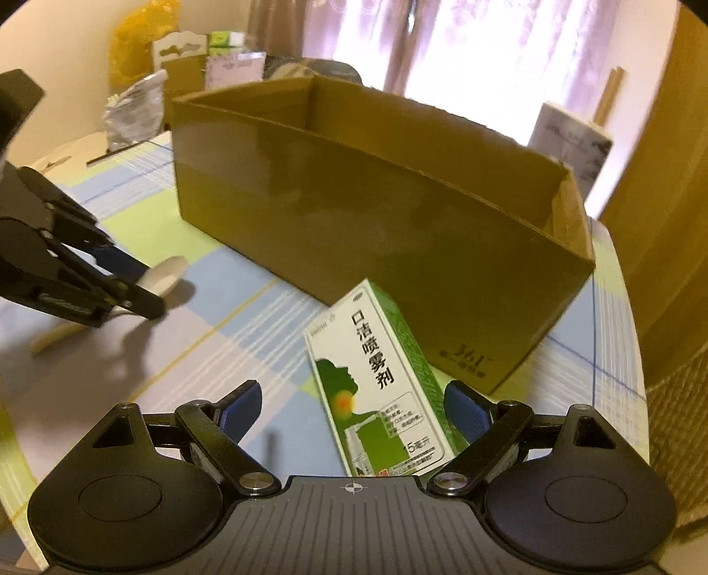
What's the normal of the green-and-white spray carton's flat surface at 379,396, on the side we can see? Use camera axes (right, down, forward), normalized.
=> [-0.64, -0.37, -0.67]
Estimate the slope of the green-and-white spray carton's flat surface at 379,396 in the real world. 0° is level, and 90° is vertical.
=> 53 degrees
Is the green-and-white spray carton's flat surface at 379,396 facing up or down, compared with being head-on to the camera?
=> up
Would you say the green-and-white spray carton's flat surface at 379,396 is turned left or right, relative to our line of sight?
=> left
